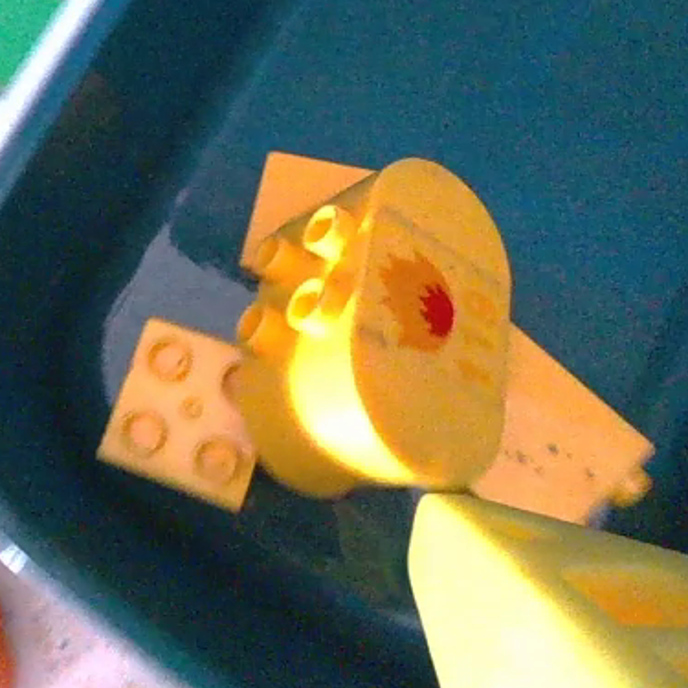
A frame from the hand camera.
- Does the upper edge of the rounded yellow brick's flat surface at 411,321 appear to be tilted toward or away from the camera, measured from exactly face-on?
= away from the camera
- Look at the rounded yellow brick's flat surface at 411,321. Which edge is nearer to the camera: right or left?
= the left edge
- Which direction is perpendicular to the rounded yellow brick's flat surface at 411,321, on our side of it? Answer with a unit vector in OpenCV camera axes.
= (0.65, -0.17, -0.74)
